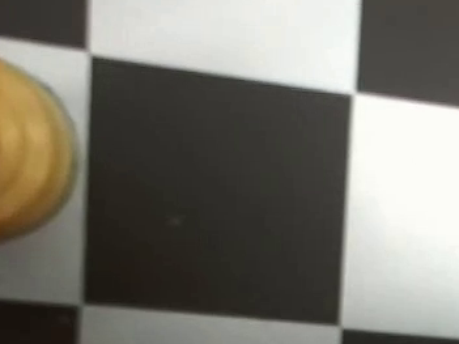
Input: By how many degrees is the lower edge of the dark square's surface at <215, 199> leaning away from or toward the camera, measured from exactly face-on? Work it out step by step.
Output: Normal (right, down, forward): (-0.15, -0.13, -0.98)
Result: toward by 6°
